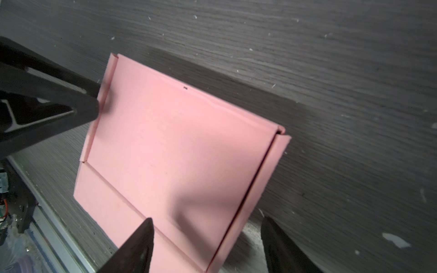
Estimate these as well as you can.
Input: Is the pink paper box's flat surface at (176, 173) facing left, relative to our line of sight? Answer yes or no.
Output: yes
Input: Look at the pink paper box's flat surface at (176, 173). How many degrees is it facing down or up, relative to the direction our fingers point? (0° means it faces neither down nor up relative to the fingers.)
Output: up by 28°
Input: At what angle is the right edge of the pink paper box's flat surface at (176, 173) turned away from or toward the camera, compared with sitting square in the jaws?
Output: toward by 22°
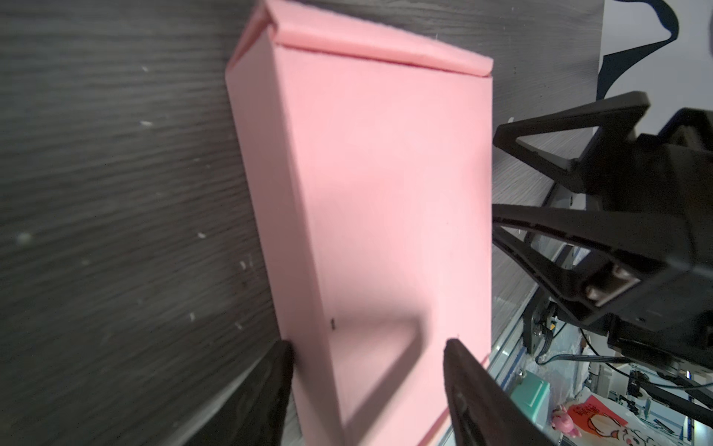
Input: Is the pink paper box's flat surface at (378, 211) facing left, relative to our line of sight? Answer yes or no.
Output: no
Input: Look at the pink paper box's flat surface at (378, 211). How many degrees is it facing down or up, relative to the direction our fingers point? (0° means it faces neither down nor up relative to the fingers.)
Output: up by 18°
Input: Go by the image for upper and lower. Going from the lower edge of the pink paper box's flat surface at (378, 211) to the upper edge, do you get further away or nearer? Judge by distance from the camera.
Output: nearer
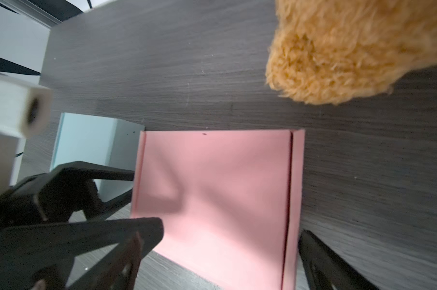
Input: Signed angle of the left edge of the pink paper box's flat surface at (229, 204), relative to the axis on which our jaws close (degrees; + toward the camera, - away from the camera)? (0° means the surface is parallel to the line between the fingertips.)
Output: -26
